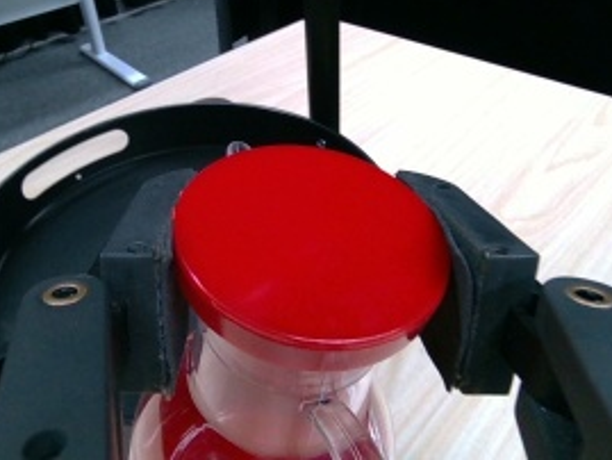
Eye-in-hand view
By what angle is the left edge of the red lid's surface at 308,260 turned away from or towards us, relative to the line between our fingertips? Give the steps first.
Normal (right, down, forward): (0.14, -0.70, -0.70)
Line between the fingertips: (0.99, 0.00, 0.11)
Result: Towards by 4°.

